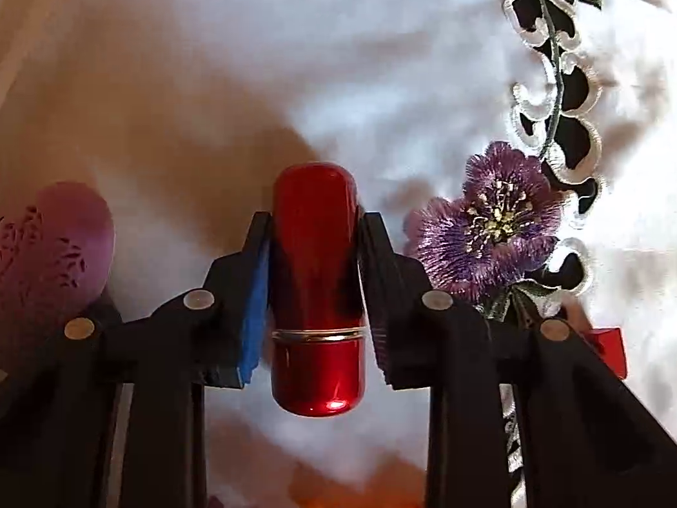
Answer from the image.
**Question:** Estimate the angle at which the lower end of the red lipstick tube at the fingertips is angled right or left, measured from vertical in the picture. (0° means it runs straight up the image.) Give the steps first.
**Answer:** Ends: lower x=317, y=417; upper x=310, y=163
Result: right by 2°

